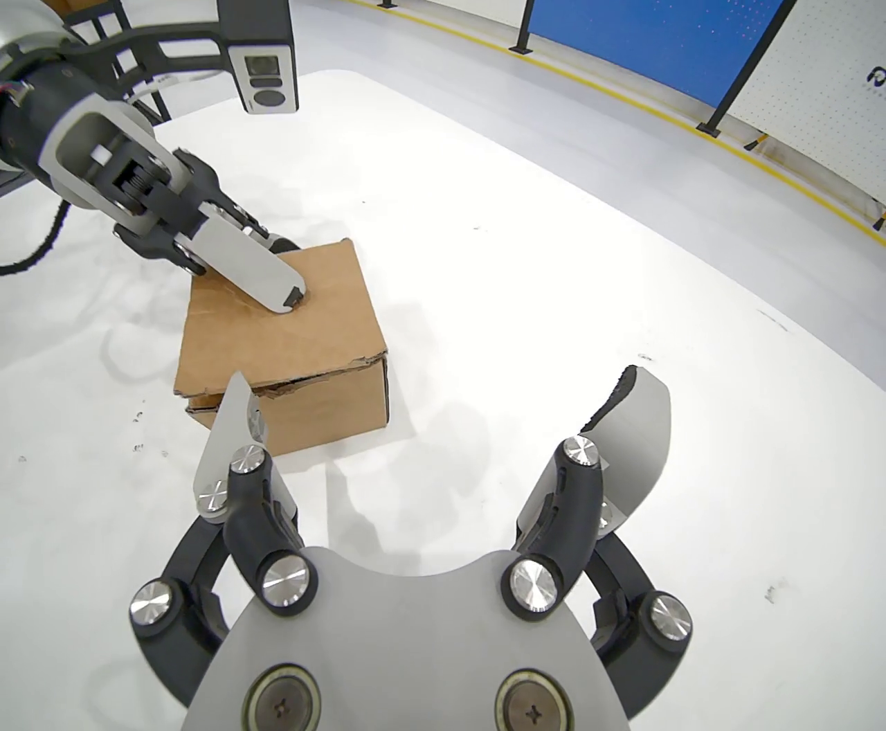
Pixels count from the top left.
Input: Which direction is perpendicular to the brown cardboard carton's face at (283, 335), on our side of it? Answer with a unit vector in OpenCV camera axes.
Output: x=0.07, y=-0.53, z=-0.84
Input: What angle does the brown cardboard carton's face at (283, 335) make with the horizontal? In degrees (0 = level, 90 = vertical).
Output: 4°
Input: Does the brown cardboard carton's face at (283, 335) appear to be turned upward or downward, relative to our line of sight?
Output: up
